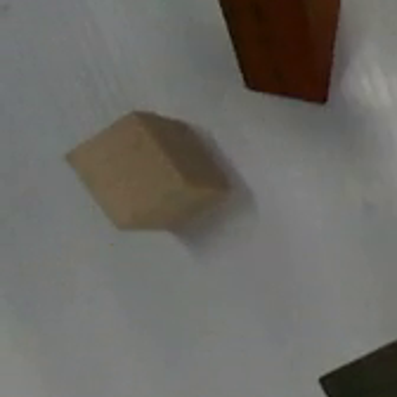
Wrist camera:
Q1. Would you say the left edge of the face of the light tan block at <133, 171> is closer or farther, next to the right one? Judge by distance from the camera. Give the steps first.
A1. Normal (right, down, forward): x=-0.44, y=-0.02, z=-0.90
Result: farther

